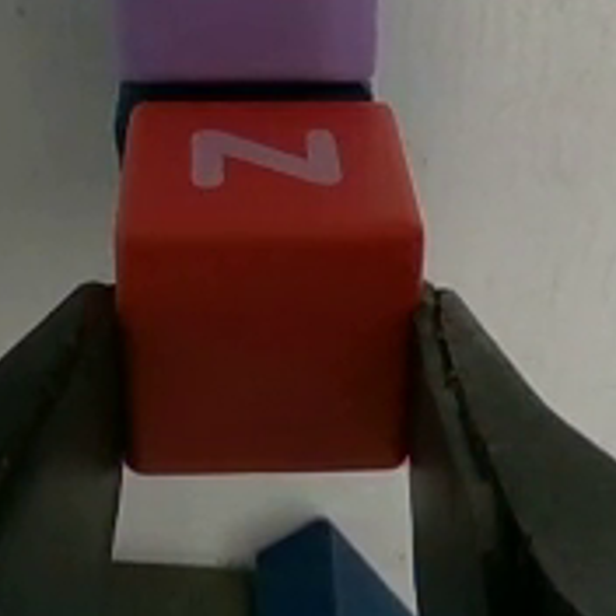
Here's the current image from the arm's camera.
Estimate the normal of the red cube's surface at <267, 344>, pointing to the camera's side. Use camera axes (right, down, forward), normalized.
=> x=0.05, y=0.51, z=-0.86
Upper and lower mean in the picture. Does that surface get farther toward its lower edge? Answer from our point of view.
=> yes
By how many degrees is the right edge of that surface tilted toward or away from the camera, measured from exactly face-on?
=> 2° away from the camera
